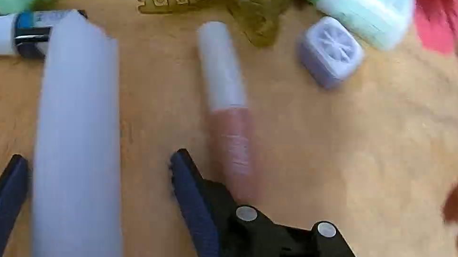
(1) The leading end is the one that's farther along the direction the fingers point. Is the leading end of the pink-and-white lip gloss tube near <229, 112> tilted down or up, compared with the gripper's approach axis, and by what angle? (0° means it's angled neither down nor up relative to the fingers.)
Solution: 52 deg up.
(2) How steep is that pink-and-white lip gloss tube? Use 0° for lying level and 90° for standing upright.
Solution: 2 deg.
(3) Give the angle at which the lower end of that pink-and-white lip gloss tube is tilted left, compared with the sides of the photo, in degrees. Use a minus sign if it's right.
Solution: -10
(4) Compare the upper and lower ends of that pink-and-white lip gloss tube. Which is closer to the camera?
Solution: The lower end.
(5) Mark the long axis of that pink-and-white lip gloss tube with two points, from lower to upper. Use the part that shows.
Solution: <241, 203> and <208, 22>
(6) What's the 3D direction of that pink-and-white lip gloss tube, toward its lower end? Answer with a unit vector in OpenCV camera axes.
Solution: x=0.18, y=0.96, z=-0.20
